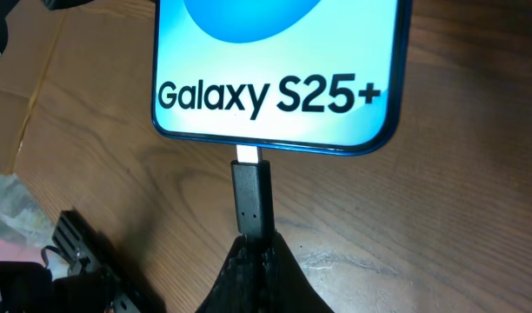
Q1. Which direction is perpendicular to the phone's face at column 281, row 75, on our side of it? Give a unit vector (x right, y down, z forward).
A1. x=-0.42, y=0.04, z=-0.91

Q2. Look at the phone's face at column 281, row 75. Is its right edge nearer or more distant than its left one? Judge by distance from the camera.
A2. Nearer.

